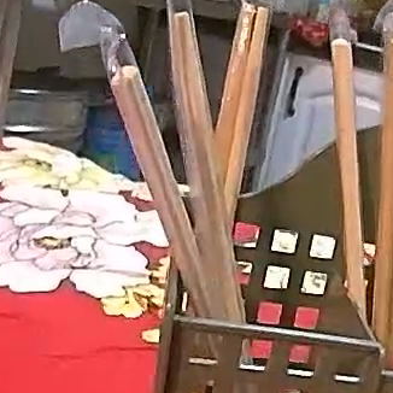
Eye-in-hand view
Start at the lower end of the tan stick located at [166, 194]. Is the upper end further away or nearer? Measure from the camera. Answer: Nearer
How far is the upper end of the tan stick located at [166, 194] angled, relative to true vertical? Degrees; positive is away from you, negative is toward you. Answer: -19
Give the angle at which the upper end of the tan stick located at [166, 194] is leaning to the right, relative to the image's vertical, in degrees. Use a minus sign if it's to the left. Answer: -20
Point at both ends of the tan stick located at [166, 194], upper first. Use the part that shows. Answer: [121, 67] and [211, 320]
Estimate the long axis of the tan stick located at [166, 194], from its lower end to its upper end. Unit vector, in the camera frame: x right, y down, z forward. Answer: x=-0.27, y=-0.81, z=-0.53
